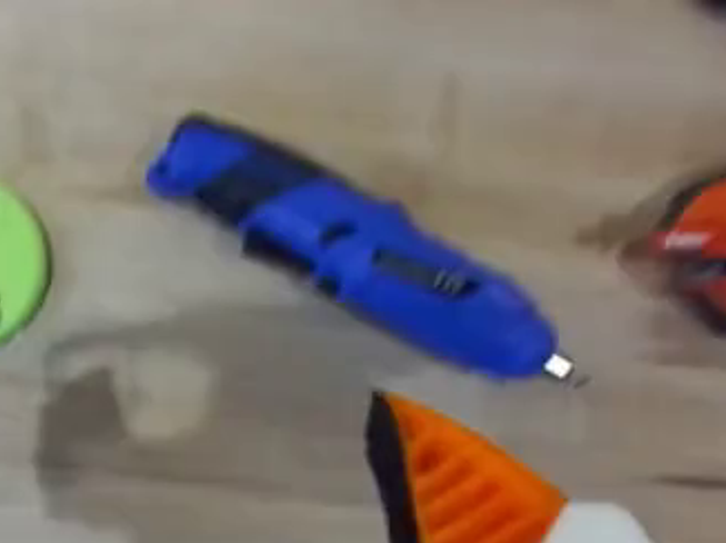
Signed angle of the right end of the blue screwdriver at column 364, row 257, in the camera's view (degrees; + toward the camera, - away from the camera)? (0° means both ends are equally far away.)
-7
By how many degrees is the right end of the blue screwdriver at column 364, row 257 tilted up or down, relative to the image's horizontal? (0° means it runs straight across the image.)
30° down
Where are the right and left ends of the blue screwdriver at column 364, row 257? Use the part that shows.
column 578, row 383 and column 165, row 140
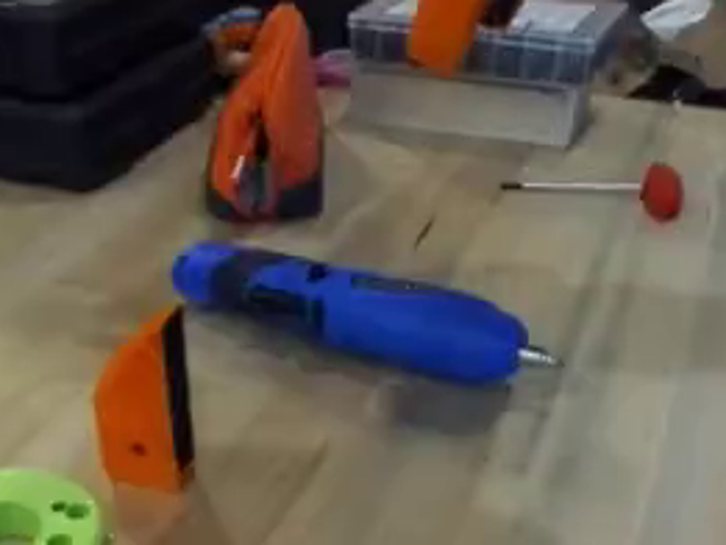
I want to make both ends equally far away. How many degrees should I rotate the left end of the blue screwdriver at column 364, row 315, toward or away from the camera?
Turn it 25° toward the camera
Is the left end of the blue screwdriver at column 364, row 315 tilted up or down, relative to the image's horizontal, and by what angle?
15° up
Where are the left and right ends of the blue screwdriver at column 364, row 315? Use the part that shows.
column 174, row 264 and column 556, row 366
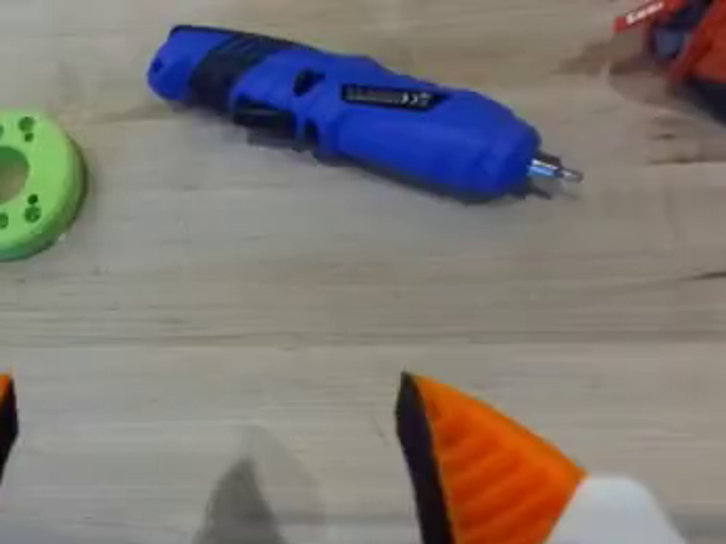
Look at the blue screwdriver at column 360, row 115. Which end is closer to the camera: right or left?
The right end
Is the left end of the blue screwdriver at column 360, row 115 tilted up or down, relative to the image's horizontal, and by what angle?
18° up
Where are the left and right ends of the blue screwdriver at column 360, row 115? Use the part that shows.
column 154, row 49 and column 577, row 186
